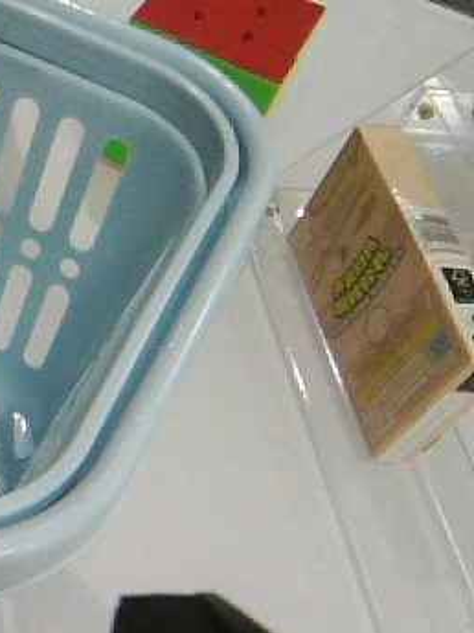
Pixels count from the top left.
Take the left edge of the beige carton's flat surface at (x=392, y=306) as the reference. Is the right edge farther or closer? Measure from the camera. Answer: Closer.
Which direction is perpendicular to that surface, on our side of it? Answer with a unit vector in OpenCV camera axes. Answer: x=-0.89, y=-0.06, z=-0.45
